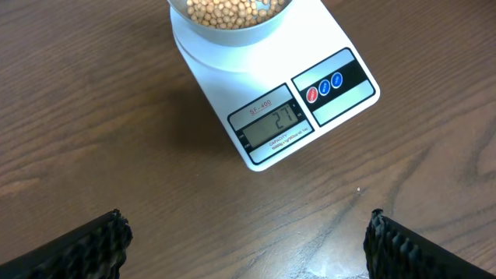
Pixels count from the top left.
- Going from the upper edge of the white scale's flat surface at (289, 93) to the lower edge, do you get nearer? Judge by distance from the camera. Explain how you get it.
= Normal (right, down, forward): [0.00, -0.09, -1.00]
Result: yes
